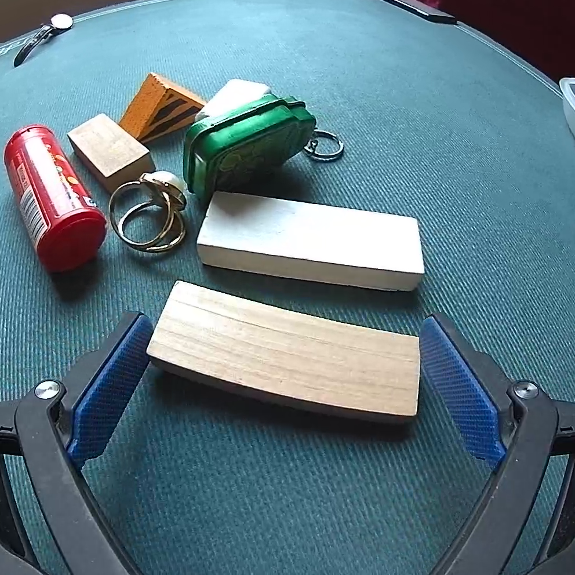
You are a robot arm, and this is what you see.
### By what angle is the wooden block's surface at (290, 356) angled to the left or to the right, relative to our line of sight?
5 degrees right

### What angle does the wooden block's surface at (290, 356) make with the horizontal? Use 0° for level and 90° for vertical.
3 degrees

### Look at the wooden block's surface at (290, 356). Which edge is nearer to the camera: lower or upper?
lower

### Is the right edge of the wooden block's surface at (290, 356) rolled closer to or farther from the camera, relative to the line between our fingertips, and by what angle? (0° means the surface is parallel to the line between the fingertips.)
3 degrees farther

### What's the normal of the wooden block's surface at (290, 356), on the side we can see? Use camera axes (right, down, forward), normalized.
[0.07, -0.45, -0.89]

